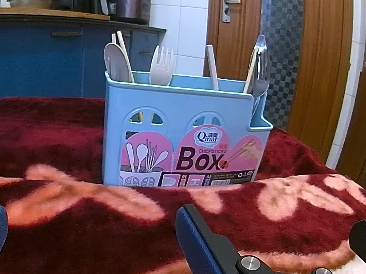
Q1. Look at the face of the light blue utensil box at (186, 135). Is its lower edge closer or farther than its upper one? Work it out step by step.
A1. Normal (right, down, forward): (0.27, 0.39, -0.88)
Result: farther

